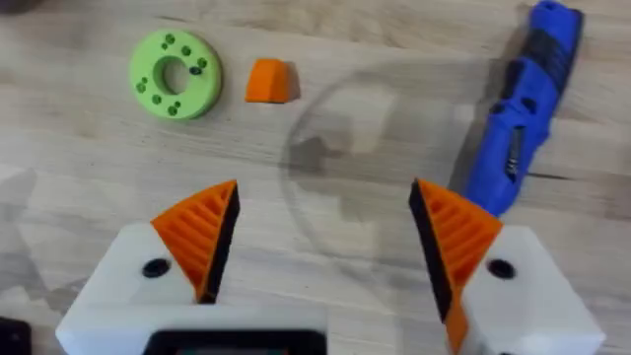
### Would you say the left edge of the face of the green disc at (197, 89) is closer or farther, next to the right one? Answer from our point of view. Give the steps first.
Normal (right, down, forward): [-0.10, 0.18, -0.98]
Result: farther

